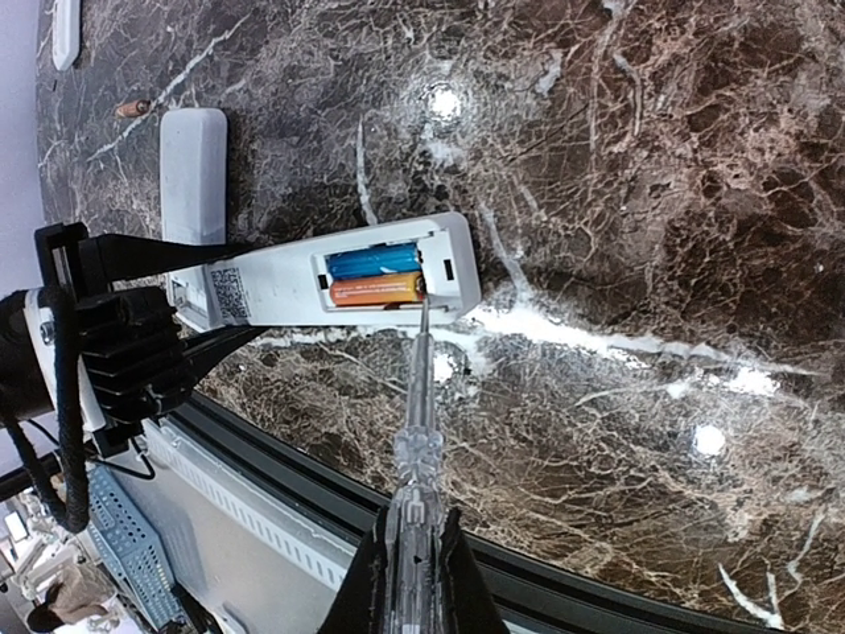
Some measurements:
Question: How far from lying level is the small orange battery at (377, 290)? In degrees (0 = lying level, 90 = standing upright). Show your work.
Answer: Ends: left (330, 295); right (424, 286)
Axis, right to left (right, down, forward): x=-0.84, y=0.04, z=0.55
Up: x=-0.52, y=0.28, z=-0.80
Result: 0 degrees

